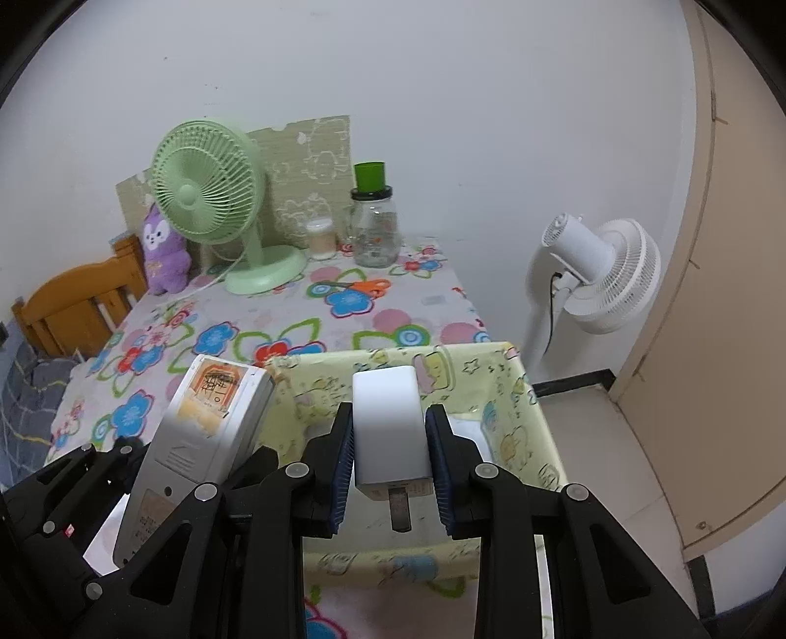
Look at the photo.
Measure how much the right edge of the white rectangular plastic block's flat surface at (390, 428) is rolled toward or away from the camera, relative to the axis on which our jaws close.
5 deg toward
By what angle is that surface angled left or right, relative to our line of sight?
5 deg left
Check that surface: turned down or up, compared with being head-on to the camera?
up
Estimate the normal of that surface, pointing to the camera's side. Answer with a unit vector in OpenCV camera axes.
[-0.07, -0.69, -0.72]
